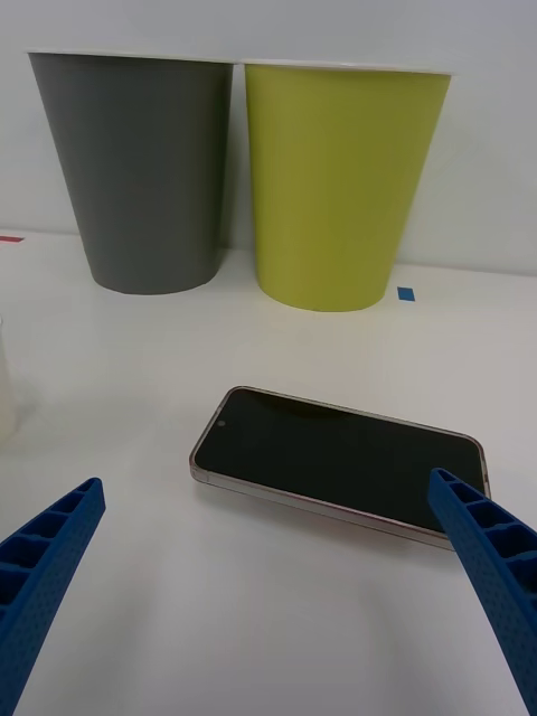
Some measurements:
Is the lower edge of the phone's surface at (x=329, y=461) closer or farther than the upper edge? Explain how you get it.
Normal (right, down, forward): x=0.05, y=-0.83, z=-0.55
Result: closer
